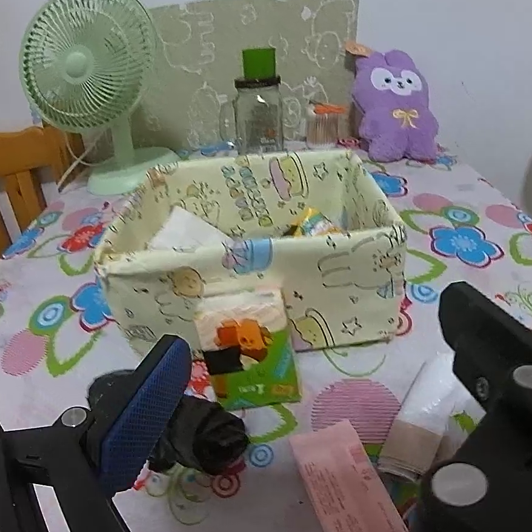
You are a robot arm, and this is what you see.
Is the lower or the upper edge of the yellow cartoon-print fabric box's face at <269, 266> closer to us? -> Upper
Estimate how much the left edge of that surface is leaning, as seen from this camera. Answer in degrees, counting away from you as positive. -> -5
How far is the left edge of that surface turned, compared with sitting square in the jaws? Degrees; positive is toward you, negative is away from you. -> 13
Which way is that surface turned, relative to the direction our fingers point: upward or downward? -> Down
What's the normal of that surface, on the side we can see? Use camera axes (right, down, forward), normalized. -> (0.06, 0.59, -0.81)
